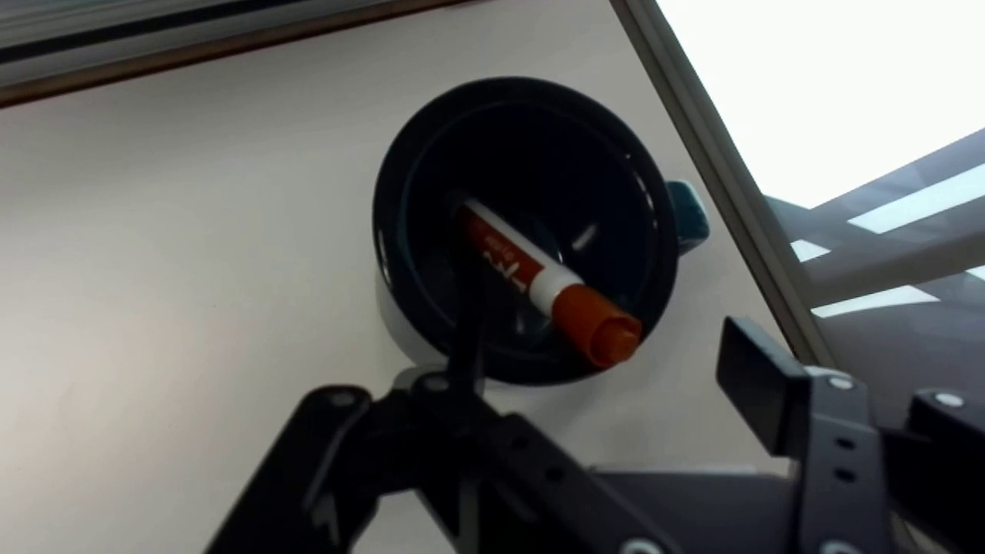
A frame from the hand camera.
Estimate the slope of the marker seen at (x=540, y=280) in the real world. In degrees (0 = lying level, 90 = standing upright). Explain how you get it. Ends: left (x=455, y=202); right (x=627, y=360)
Axis, right to left (right, down, forward): [-0.41, -0.44, 0.80]
Up: [0.24, -0.24, -0.94]
Result: 48 degrees
